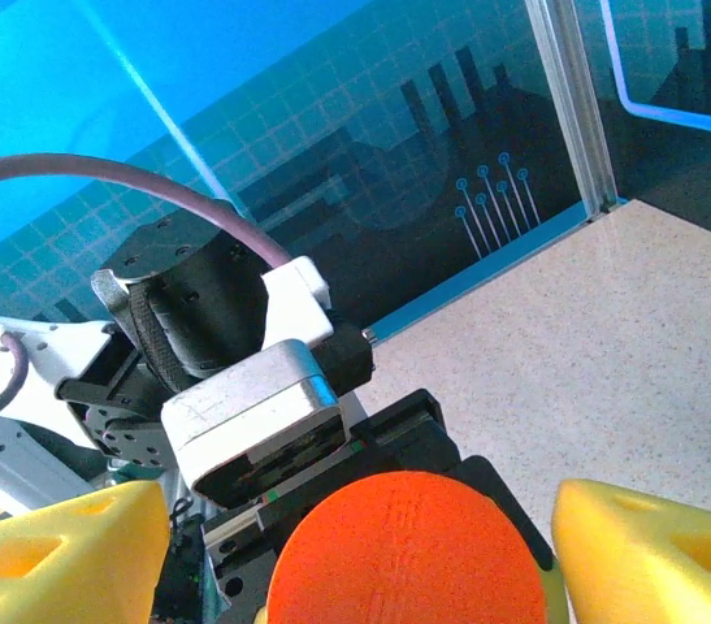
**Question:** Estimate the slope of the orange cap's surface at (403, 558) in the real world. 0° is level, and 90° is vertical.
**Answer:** 19°.

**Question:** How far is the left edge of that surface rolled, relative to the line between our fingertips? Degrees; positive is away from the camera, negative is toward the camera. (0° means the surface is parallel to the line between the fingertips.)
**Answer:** 8

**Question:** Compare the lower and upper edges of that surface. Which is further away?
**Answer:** Upper.

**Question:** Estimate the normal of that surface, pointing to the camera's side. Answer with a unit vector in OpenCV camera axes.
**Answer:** x=-0.16, y=-0.74, z=-0.65

